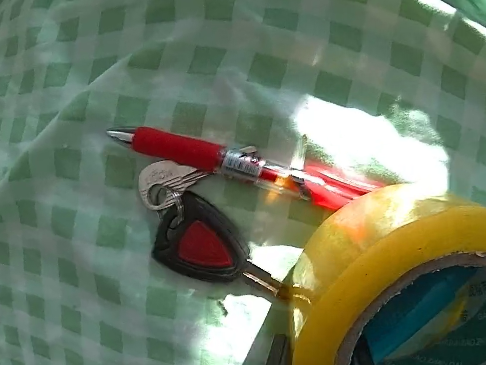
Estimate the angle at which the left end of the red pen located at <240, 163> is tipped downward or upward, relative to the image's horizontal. 15 deg up
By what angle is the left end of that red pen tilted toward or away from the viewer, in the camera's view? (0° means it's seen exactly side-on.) 4 deg away
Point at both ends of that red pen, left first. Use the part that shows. <105, 133> and <375, 206>
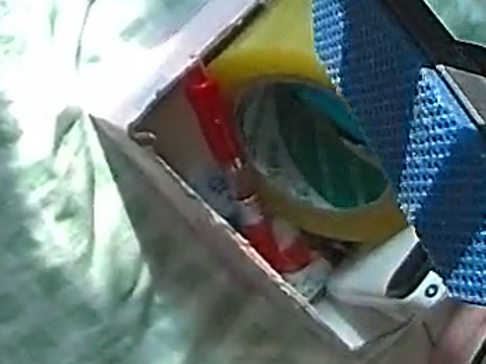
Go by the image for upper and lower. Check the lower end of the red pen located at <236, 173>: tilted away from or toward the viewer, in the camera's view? away
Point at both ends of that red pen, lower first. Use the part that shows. <276, 278> and <193, 67>
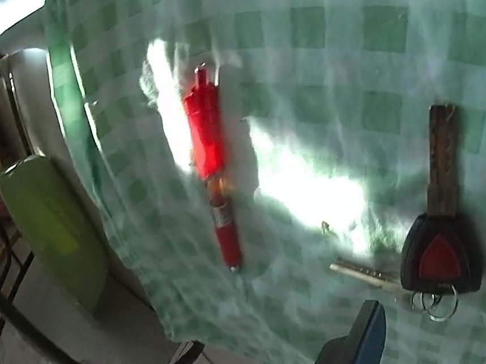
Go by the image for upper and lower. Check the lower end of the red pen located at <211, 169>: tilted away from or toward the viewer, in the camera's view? away
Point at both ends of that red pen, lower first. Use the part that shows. <237, 271> and <198, 65>
